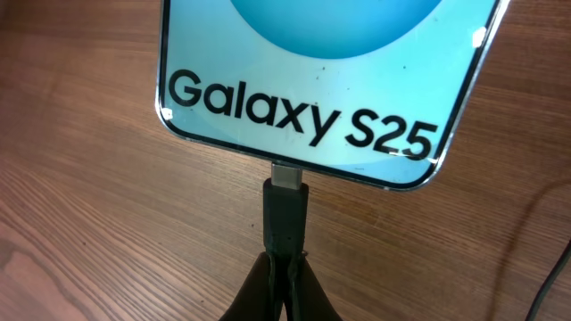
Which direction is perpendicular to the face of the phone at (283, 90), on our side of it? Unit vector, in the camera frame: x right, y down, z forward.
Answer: (-0.23, 0.17, -0.96)
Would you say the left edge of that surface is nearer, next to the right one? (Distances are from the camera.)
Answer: No
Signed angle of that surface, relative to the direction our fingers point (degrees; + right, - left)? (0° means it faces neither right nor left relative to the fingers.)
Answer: -14
